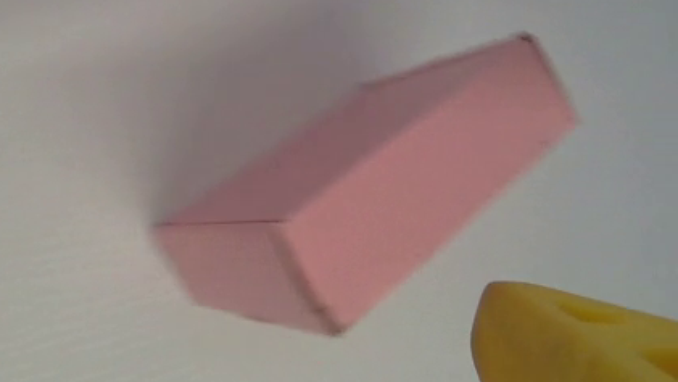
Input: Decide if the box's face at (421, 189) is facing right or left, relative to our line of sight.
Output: Right
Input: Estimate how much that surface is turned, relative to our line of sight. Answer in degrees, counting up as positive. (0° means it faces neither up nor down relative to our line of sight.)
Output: 9
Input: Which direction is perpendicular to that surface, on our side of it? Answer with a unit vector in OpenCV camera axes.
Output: x=0.60, y=-0.10, z=-0.79
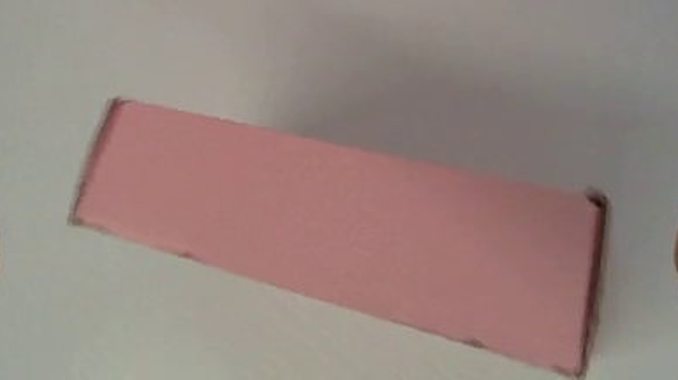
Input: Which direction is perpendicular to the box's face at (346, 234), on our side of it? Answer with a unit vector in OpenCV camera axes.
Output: x=-0.31, y=-0.18, z=-0.93
